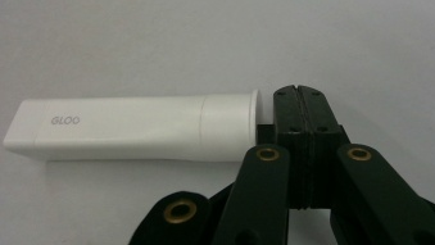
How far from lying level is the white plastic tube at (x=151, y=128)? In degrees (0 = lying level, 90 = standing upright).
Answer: 1°
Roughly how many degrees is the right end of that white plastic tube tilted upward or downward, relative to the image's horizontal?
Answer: 2° upward
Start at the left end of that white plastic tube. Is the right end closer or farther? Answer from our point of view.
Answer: closer
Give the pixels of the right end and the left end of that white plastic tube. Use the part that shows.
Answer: (x=258, y=124) and (x=5, y=134)
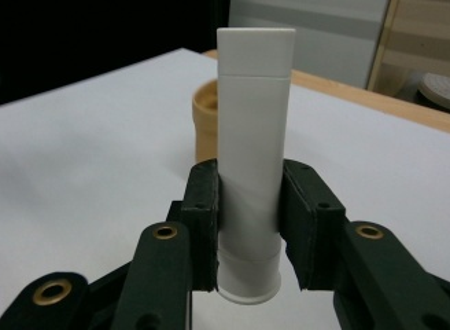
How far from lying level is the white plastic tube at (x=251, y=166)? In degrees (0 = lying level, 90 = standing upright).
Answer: 71°
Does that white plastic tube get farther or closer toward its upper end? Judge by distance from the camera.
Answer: closer
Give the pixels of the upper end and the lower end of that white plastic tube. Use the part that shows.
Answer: (x=257, y=28) and (x=245, y=303)
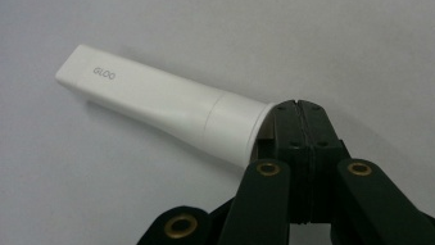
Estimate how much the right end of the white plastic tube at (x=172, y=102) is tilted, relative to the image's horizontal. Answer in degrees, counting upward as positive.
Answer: -22
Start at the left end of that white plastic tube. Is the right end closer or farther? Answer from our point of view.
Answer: closer
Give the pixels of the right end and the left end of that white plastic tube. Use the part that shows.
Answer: (x=259, y=137) and (x=63, y=59)
